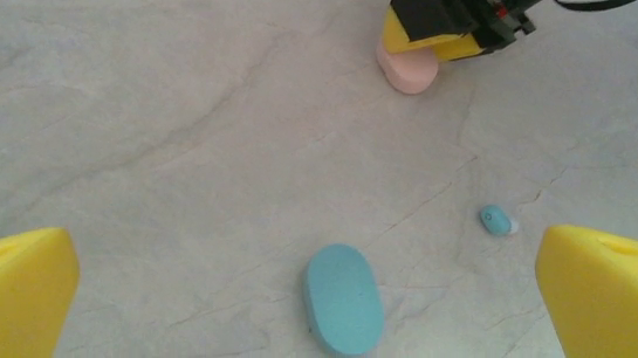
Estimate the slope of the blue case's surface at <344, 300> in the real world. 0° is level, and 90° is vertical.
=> 0°
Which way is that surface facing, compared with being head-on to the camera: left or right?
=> right
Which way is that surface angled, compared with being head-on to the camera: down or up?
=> up
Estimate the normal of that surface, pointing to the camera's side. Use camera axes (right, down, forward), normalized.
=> x=0.23, y=-0.40, z=-0.89
